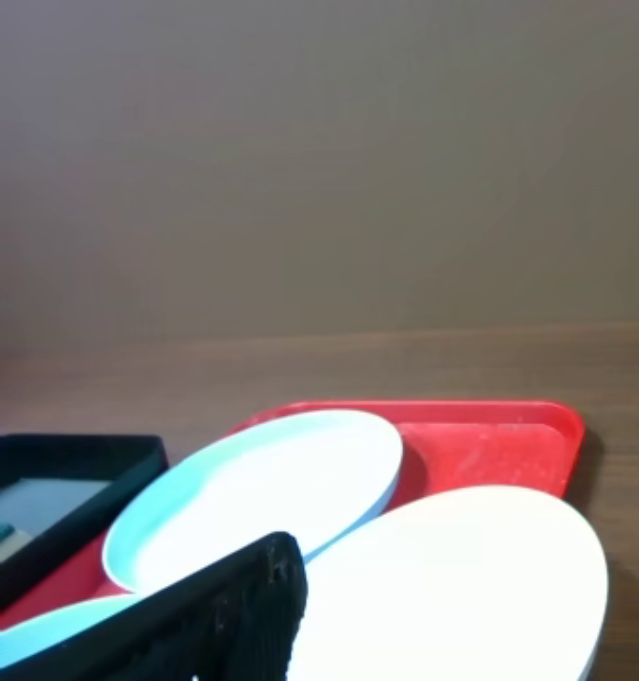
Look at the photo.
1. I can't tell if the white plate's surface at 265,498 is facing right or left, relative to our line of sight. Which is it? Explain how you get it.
Normal (right, down, forward): x=-0.29, y=-0.89, z=-0.35
Result: Left.
